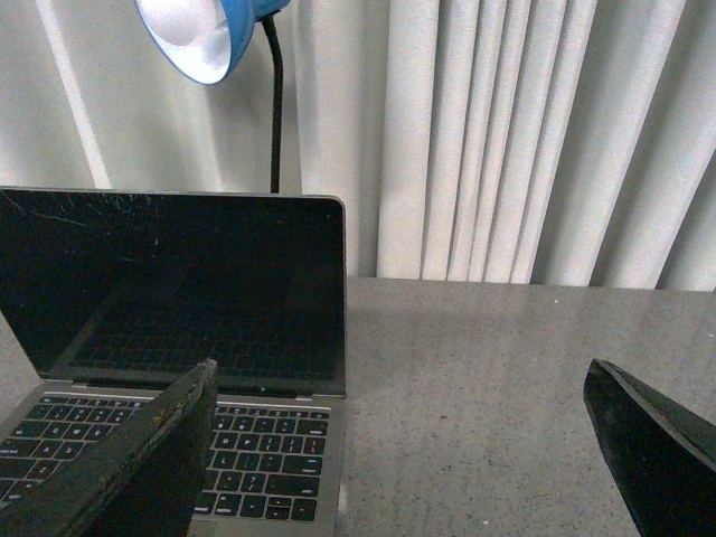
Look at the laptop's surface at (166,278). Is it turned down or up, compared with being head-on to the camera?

Down.

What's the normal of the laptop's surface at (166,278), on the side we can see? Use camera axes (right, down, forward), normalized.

(-0.05, 0.60, -0.80)

